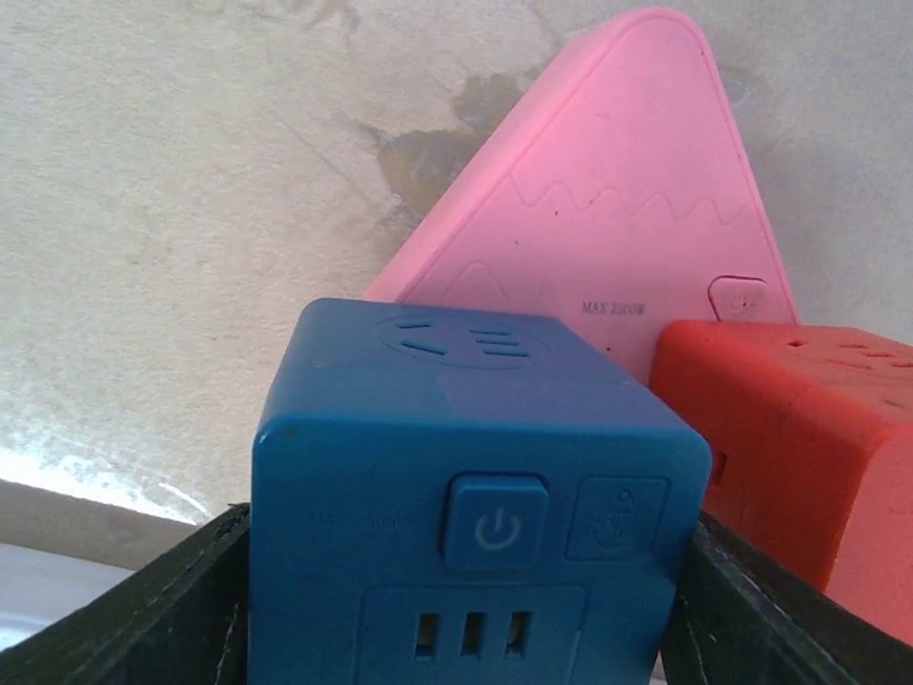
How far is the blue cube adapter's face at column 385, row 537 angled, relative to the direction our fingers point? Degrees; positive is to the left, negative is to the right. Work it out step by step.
Normal (right, down, forward): (0.16, 0.23, -0.96)
Fingers: (0.01, -0.44, 0.90)
Result: -10

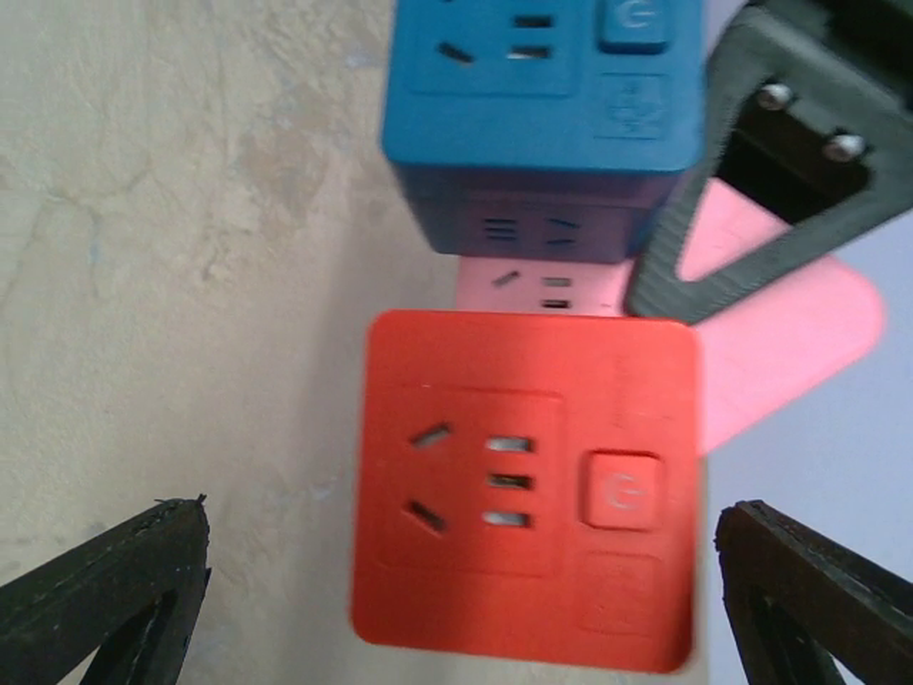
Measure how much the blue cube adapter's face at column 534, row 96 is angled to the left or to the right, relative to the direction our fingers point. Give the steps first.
Normal (right, down, forward): (-0.13, -0.05, -0.99)
Fingers: (0.01, -0.44, 0.90)
Result: 8° to the left.

